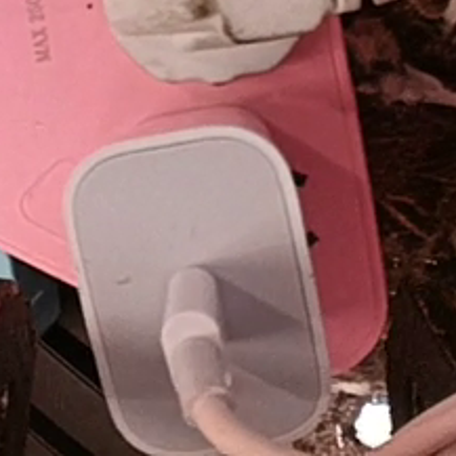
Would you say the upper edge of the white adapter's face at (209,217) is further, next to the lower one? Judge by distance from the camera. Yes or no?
no
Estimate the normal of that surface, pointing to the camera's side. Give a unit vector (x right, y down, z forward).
[-0.03, 0.19, -0.98]
